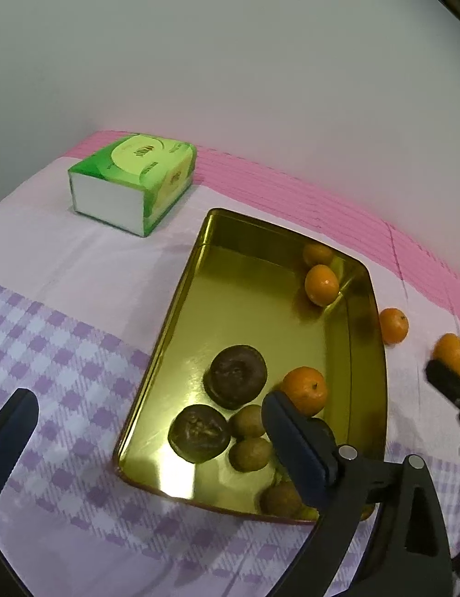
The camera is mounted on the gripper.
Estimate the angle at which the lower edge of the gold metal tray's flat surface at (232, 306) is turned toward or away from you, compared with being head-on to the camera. toward by 36°
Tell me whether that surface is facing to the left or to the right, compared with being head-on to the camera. right
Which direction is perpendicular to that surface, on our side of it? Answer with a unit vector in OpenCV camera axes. x=0.28, y=-0.58, z=-0.77
